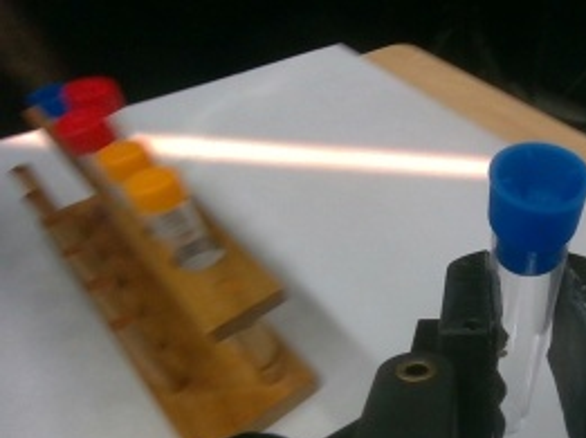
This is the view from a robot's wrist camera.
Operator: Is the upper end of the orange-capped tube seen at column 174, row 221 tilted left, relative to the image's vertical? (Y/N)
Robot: Y
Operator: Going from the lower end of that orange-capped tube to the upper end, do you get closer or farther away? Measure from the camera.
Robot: closer
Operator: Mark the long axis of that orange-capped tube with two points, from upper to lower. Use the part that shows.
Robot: column 141, row 171 and column 205, row 267
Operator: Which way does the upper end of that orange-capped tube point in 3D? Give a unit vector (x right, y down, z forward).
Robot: (-0.27, -0.73, -0.63)
